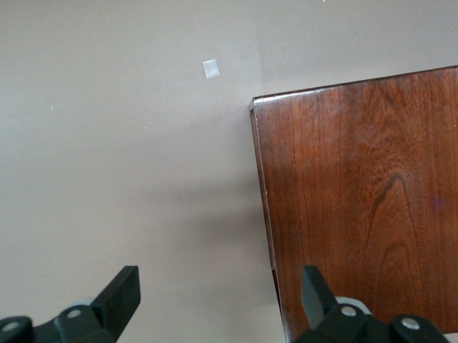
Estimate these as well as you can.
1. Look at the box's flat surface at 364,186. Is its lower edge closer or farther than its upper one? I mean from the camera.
farther
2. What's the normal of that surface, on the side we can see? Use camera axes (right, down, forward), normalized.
[-0.02, 0.18, -0.98]
